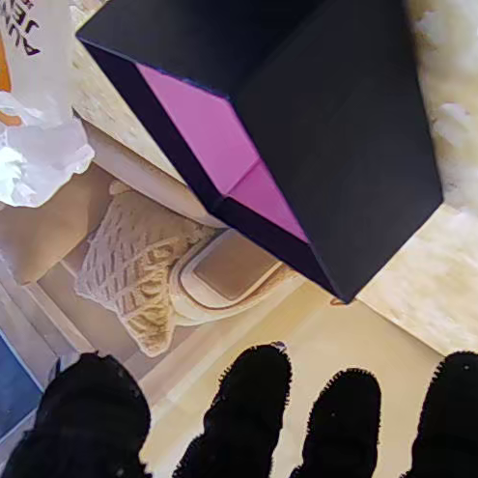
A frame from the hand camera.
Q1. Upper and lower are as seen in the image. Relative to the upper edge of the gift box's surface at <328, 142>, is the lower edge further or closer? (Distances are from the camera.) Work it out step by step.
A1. Normal (right, down, forward): (0.59, 0.37, -0.72)
Result: Further.

